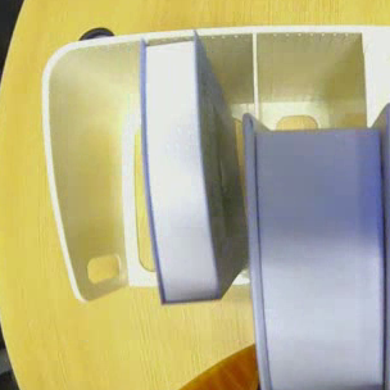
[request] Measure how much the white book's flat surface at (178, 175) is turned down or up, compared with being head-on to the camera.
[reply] up by 6 deg
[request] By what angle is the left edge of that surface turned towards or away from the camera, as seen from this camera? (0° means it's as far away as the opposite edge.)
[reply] away by 13 deg
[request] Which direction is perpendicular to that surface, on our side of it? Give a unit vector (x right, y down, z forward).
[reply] [-0.18, -0.04, -0.98]
